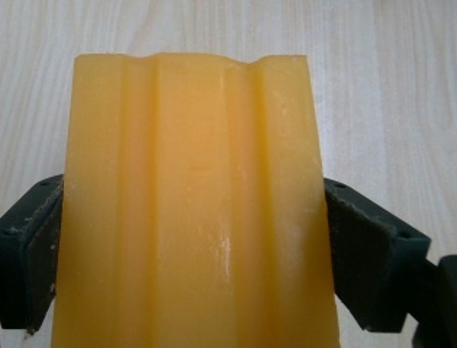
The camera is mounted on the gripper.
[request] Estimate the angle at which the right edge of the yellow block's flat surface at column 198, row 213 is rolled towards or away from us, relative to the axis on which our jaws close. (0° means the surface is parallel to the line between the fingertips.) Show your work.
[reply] Normal (right, down, forward): (0.20, -0.23, -0.95)
Line between the fingertips: (0.98, 0.00, 0.21)
Result: 0°
